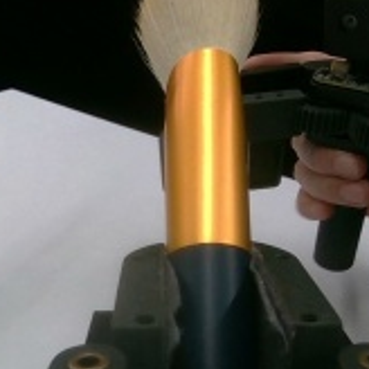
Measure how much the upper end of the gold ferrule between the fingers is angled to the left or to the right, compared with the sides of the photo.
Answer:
0°
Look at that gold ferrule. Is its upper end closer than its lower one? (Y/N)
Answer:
N
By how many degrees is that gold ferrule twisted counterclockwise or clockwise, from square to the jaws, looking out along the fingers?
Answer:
1° CW
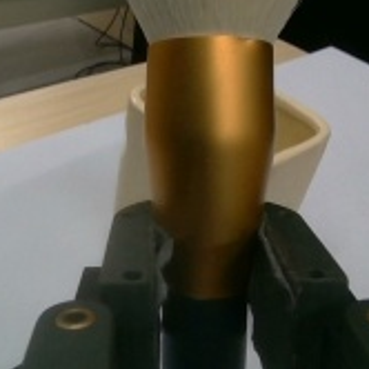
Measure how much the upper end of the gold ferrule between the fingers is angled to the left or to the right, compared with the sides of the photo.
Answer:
0°
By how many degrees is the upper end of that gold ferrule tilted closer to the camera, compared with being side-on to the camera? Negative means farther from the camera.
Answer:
1
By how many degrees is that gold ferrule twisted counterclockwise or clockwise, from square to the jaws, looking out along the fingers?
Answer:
0°
